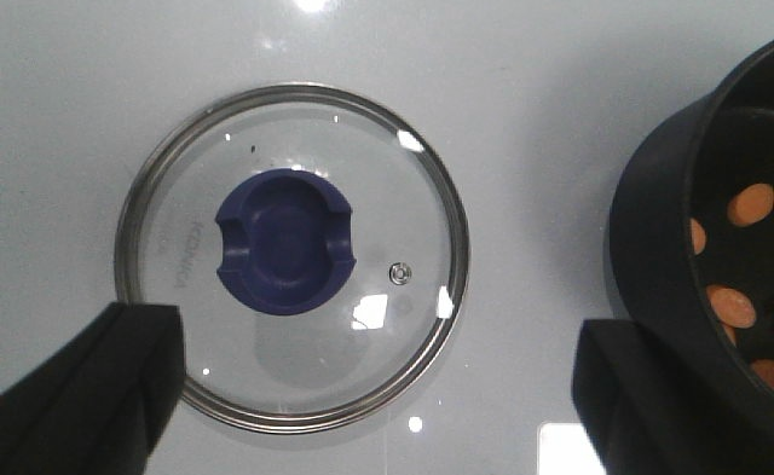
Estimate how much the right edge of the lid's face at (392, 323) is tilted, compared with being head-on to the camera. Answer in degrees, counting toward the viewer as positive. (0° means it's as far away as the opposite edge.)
-3
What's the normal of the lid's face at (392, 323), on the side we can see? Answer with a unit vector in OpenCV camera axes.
(0.05, -0.10, -0.99)
